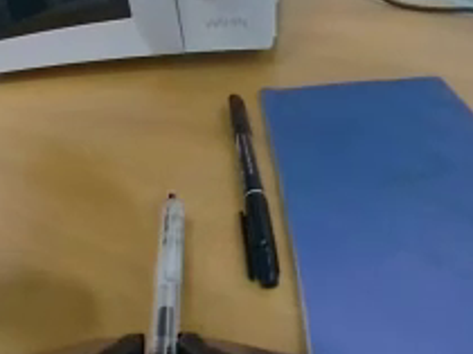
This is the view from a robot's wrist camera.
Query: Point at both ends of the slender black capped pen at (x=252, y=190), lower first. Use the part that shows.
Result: (x=266, y=288) and (x=235, y=94)
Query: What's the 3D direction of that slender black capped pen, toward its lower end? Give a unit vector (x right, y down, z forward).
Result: x=0.08, y=0.69, z=-0.72
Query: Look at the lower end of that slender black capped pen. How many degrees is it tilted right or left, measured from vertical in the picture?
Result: 9 degrees right
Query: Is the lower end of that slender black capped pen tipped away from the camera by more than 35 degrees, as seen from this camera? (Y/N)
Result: N
